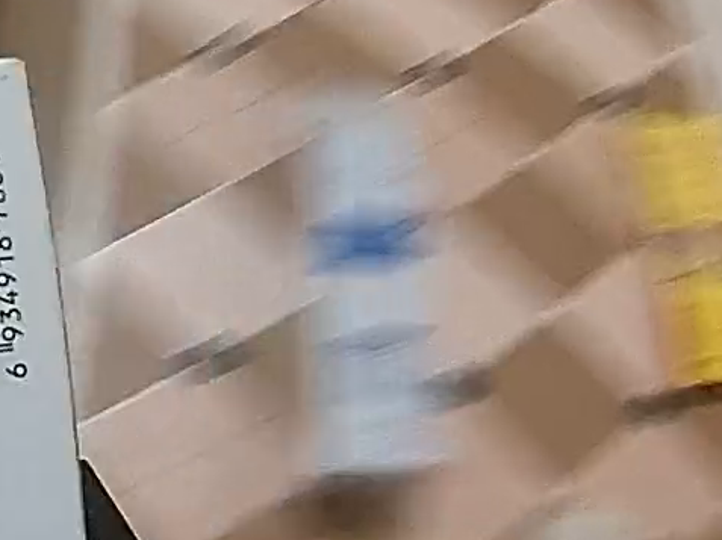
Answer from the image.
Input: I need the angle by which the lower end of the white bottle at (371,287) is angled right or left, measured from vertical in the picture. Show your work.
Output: Ends: lower (372,482); upper (352,93)
Result: right by 3°
